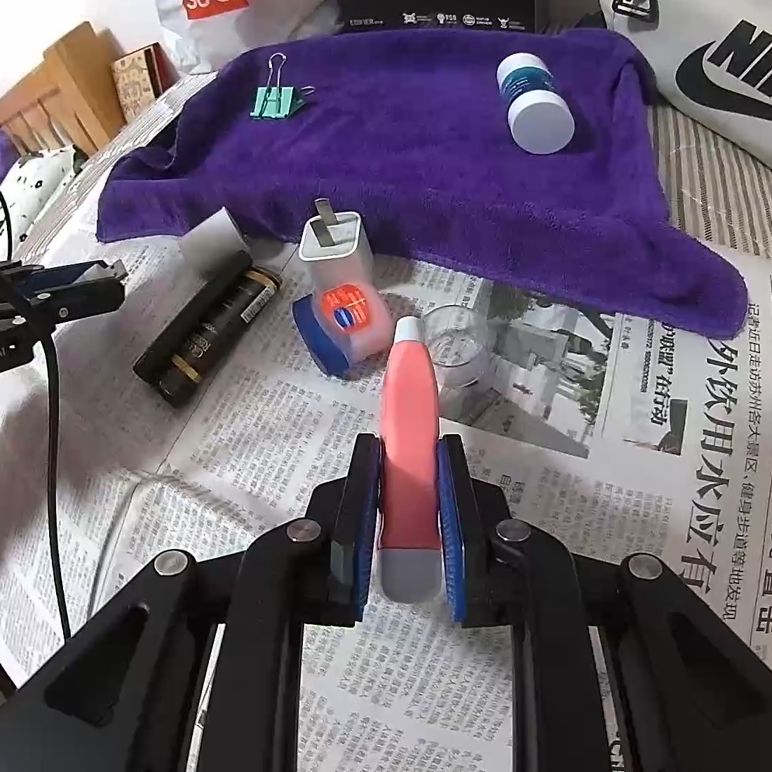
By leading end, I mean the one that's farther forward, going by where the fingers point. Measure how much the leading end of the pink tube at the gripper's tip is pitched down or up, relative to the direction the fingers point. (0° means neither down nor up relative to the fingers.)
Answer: 37 degrees up
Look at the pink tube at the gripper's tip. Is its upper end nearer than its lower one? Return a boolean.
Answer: False
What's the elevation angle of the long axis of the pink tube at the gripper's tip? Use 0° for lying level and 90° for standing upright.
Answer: 6 degrees
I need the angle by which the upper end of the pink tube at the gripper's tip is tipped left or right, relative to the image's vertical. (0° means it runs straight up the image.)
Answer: 0 degrees
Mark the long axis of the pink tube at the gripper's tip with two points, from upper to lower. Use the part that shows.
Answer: 410,316 and 409,603
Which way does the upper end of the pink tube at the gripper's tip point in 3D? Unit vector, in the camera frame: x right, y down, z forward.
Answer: x=0.03, y=-0.85, z=0.52
